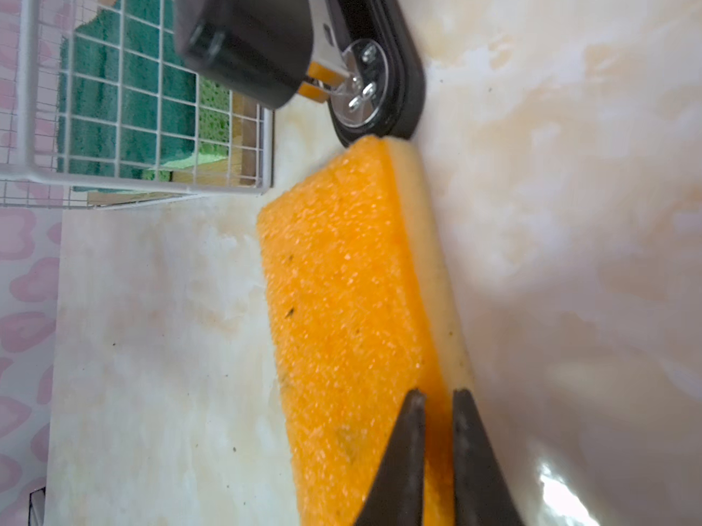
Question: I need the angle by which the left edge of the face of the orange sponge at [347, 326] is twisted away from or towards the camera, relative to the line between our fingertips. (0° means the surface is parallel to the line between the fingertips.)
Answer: away from the camera by 37 degrees

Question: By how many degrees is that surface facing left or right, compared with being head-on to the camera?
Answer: left by 50 degrees

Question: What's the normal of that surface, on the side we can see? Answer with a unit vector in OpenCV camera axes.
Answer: [-0.76, 0.05, -0.65]

